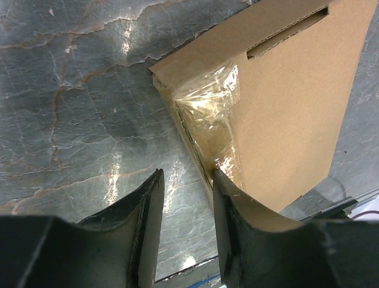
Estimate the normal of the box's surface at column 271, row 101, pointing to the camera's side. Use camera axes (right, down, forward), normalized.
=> x=0.48, y=0.56, z=-0.67
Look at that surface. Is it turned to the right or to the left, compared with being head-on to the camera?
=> right
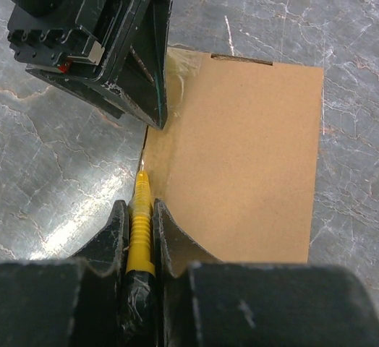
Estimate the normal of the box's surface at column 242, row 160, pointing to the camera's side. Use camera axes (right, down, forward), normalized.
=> x=0.13, y=-0.14, z=-0.98
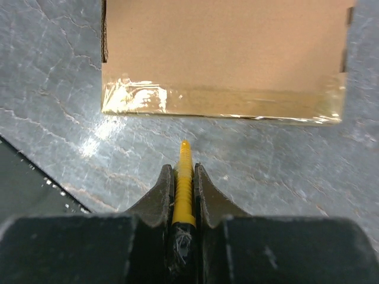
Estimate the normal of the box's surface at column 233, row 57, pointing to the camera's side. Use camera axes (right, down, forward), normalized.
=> x=-0.01, y=0.14, z=-0.99
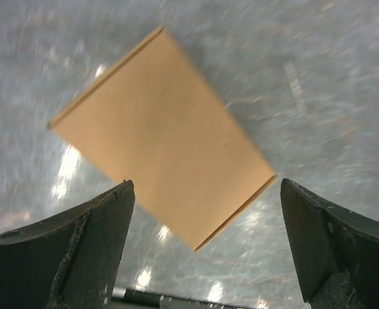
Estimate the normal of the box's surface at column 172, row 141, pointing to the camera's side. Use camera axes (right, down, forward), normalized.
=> x=0.21, y=0.25, z=-0.94
